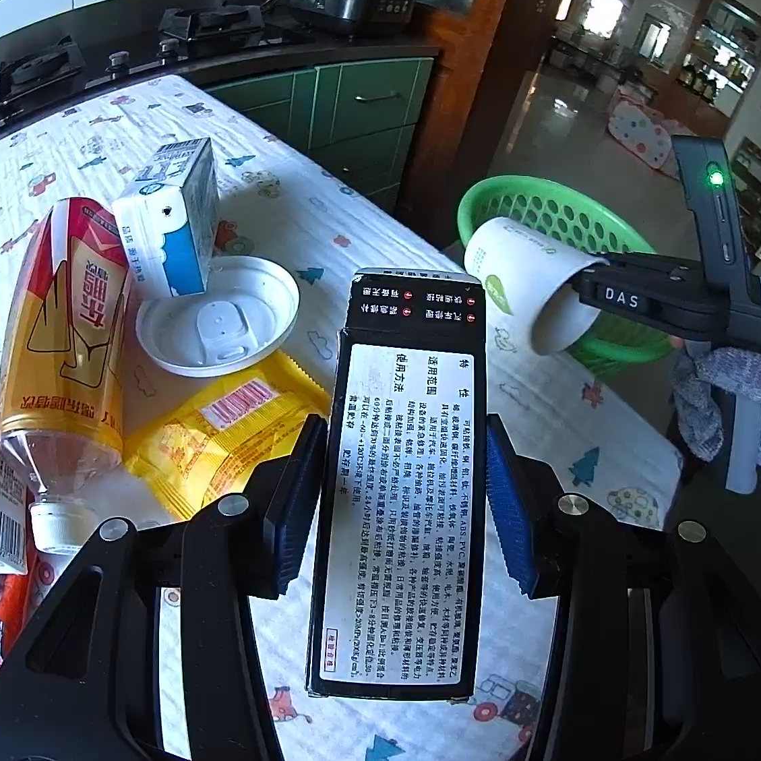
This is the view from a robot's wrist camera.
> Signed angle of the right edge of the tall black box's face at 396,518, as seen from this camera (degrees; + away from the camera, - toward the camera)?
5
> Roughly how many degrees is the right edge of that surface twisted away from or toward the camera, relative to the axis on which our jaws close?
Away by 5°
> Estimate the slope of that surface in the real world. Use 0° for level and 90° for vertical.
11°
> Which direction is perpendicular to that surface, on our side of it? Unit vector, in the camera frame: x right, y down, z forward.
x=0.05, y=-0.38, z=-0.92
